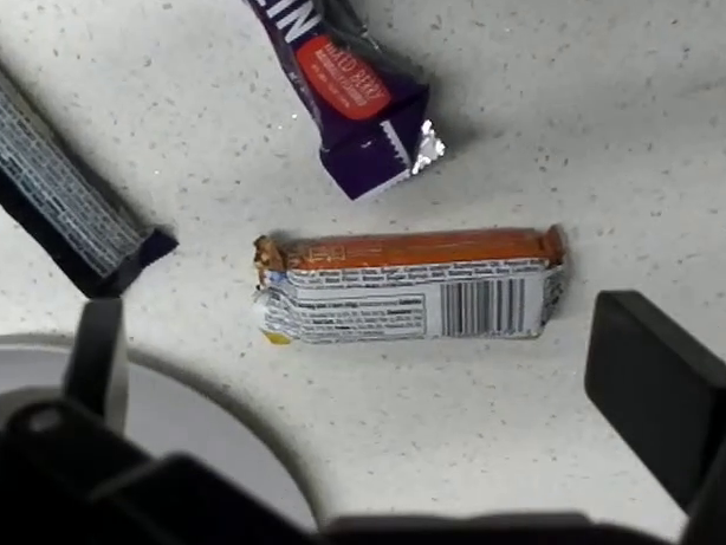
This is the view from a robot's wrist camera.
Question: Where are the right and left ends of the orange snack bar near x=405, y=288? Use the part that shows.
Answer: x=568, y=279 and x=255, y=297

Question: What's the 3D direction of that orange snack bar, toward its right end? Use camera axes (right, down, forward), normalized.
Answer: [1.00, -0.07, 0.03]

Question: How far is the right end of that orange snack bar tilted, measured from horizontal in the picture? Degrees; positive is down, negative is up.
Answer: -3

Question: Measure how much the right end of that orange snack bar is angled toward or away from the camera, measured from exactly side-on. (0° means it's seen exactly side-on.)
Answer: 4° away from the camera.

